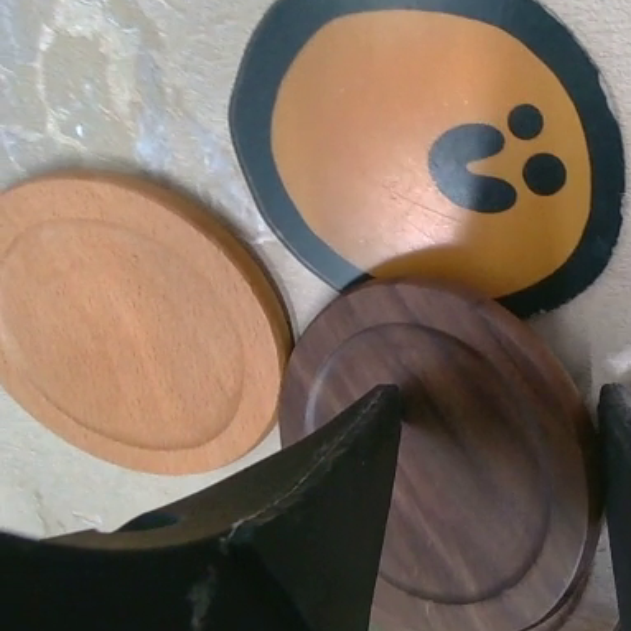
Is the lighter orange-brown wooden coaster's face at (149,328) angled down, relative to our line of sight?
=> Yes.
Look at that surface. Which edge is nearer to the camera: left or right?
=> Right.
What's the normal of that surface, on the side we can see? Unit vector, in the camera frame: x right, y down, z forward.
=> [-0.42, 0.46, -0.79]
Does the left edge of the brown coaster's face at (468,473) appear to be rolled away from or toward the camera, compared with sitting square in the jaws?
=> Away.
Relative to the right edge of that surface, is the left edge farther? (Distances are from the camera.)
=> Yes.
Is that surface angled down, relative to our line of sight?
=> Yes.
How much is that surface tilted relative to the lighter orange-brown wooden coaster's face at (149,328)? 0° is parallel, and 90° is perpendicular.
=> 16°.
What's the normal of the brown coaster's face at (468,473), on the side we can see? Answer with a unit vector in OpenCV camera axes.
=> [-0.61, 0.25, -0.75]
